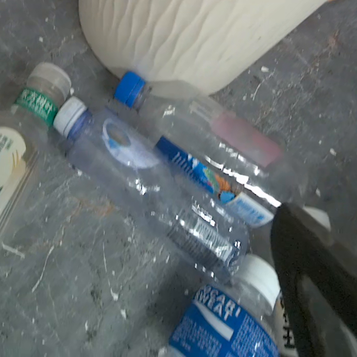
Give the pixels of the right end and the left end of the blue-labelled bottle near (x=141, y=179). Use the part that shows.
(x=238, y=266) and (x=61, y=107)

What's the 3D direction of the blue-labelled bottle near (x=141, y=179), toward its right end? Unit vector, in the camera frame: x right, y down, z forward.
x=0.79, y=0.60, z=0.09

